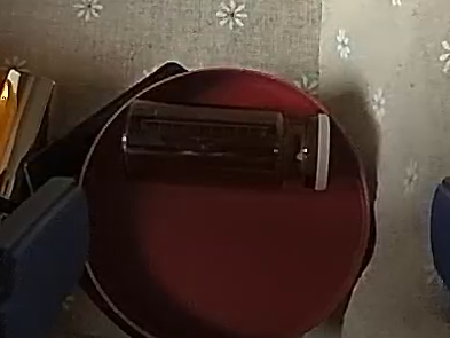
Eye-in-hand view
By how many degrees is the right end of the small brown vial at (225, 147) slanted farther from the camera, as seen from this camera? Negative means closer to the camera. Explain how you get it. Ends: right (330, 153); left (121, 139)
Axis, left to right (right, down, forward): (0.99, 0.06, -0.10)
Result: -6
